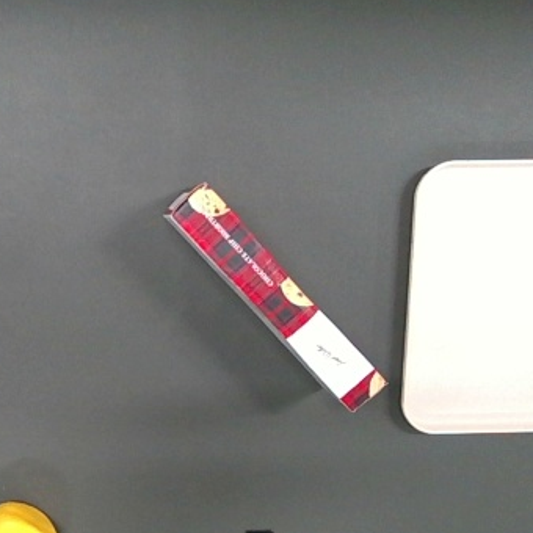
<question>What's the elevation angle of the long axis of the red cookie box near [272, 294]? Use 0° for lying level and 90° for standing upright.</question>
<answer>0 deg</answer>
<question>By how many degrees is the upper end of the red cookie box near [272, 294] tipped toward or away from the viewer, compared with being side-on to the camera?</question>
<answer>toward by 16 deg</answer>
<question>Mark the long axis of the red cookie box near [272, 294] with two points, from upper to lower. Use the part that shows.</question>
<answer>[181, 193] and [369, 401]</answer>
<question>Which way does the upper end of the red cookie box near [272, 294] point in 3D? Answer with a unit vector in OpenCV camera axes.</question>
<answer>[-0.65, -0.73, -0.22]</answer>
